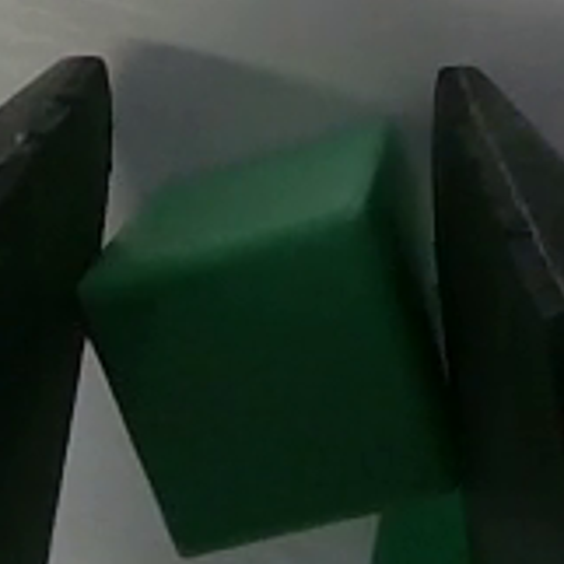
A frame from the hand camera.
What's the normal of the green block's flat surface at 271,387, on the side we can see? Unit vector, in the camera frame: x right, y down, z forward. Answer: x=-0.12, y=0.41, z=-0.90
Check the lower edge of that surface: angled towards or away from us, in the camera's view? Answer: Away.
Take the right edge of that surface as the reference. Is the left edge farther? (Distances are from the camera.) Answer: Yes.
